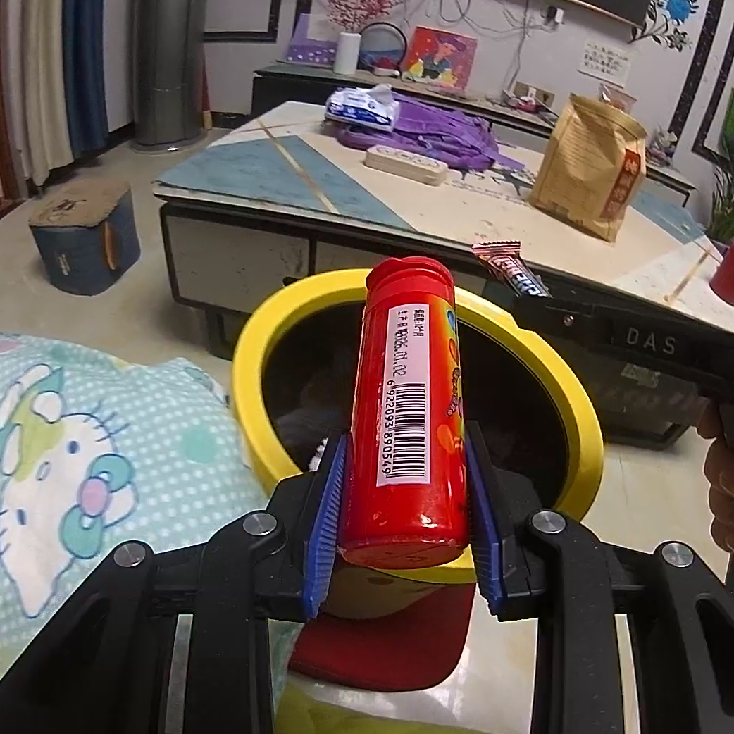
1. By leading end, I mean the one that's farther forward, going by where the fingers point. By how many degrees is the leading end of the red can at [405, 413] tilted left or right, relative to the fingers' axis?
4° right.
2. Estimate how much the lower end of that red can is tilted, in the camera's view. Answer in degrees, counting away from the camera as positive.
-35
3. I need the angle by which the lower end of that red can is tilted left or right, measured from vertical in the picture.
3° left.
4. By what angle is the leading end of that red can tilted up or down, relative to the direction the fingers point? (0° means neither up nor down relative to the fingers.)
35° up.
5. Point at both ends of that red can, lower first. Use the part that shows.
[397, 569] and [413, 256]
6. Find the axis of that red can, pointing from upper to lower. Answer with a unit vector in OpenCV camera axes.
(-0.10, 0.80, -0.59)
